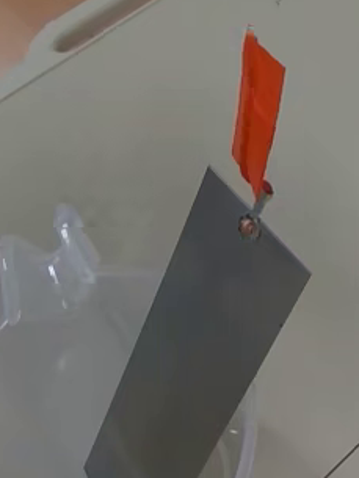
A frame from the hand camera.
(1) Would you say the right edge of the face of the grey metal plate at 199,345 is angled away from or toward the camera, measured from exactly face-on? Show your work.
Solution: Normal (right, down, forward): (-0.78, 0.21, -0.60)
Result: toward the camera
